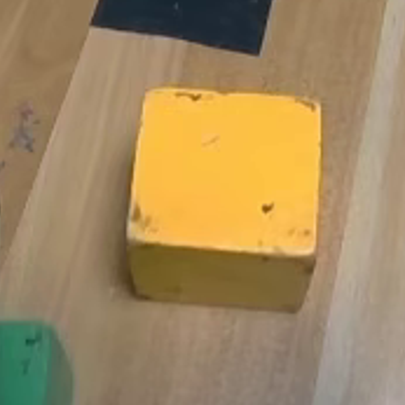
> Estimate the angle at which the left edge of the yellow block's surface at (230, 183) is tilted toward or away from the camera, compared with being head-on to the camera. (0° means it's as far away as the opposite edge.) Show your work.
Normal (right, down, forward): [0.01, -0.43, -0.90]
Result: 2° toward
